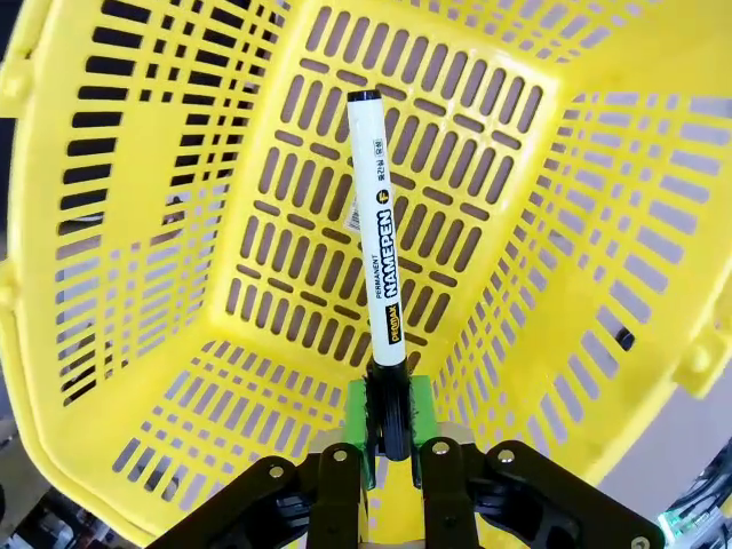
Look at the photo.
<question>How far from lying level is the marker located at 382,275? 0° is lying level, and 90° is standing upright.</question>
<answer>3°</answer>
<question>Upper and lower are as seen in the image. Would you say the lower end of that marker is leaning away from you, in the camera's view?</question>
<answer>yes</answer>
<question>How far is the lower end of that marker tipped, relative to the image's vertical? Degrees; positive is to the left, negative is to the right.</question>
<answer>-4</answer>
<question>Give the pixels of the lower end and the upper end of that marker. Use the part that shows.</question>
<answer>396,460 and 366,90</answer>
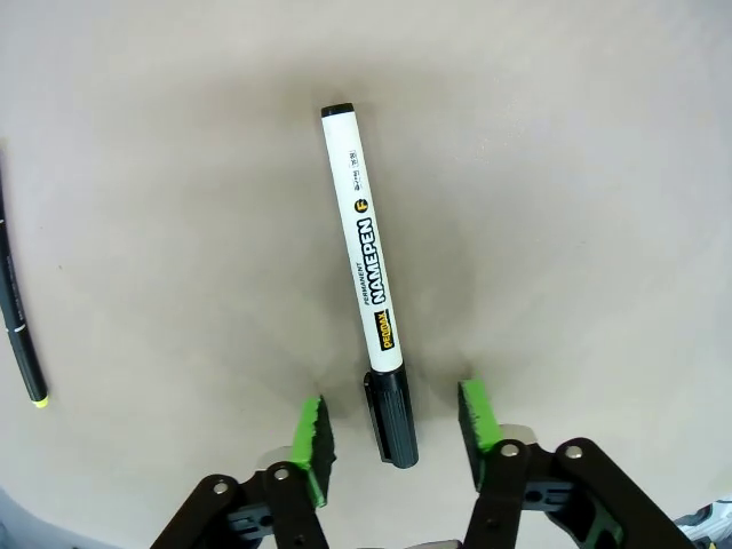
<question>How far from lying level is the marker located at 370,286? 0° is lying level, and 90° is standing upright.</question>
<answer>5°</answer>
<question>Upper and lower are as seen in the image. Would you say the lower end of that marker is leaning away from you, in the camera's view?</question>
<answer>yes</answer>
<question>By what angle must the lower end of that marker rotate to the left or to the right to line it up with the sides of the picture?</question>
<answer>turn it to the left by 10°</answer>
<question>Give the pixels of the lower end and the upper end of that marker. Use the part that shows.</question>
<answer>402,468 and 337,104</answer>
